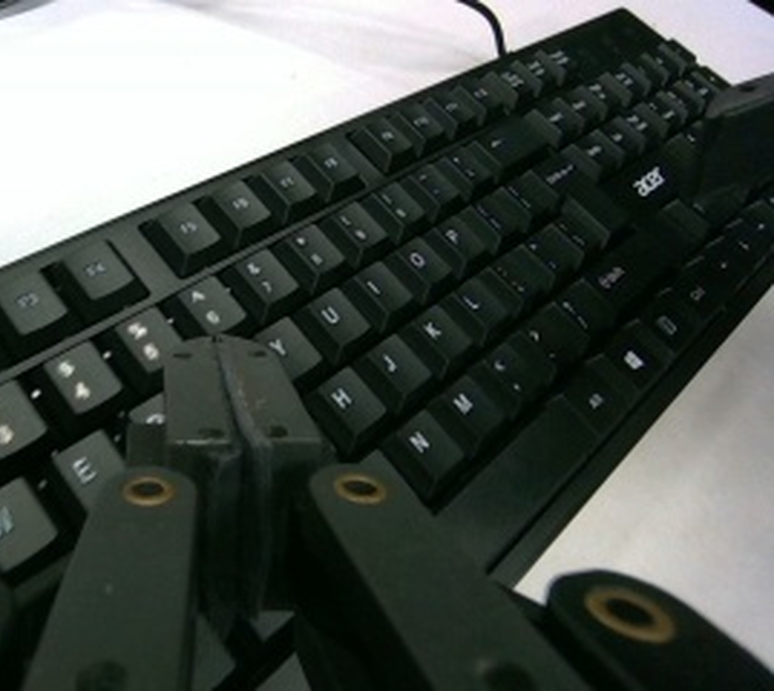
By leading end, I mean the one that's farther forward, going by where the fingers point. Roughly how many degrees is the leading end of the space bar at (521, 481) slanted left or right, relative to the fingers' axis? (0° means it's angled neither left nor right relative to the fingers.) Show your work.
Ends: upper (584, 414); lower (460, 545)
Axis, lower to upper (right, down, forward): x=0.57, y=-0.43, z=0.70
Fingers: x=-0.32, y=-0.32, z=0.89
Result: Right by 53°.

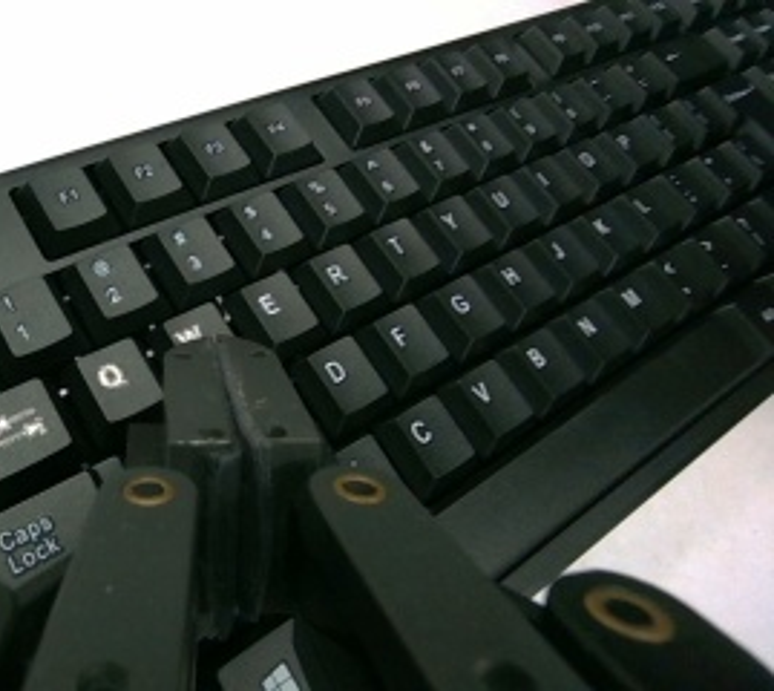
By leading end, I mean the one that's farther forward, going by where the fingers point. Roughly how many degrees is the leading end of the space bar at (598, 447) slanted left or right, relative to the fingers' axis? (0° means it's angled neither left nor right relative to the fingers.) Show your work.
Ends: right (759, 325); left (465, 549)
Axis, left to right (right, down, forward): x=0.66, y=-0.37, z=0.65
Fingers: x=-0.32, y=-0.32, z=0.89
Result: Right by 60°.

